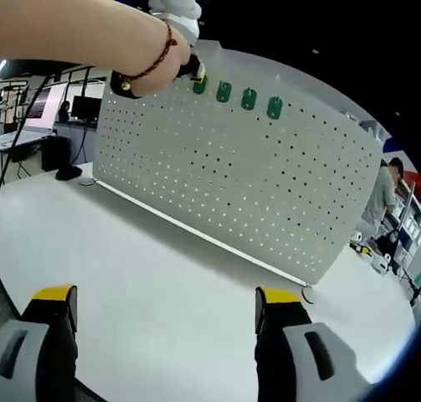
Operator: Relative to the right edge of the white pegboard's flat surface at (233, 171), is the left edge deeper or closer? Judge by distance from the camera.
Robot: deeper
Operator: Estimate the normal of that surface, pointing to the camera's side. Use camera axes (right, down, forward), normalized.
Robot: [-0.28, 0.28, -0.92]
